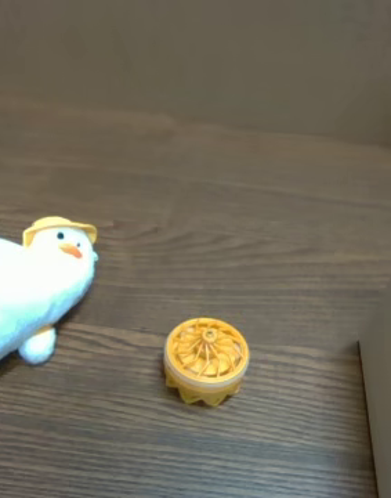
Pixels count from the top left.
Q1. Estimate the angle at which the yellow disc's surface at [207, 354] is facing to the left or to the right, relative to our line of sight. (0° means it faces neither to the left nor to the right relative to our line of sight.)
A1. 10° to the right

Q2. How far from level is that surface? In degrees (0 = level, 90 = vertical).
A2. 2°

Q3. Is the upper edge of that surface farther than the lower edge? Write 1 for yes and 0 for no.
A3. 1

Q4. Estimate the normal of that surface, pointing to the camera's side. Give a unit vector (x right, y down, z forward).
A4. (0.12, -0.79, -0.60)

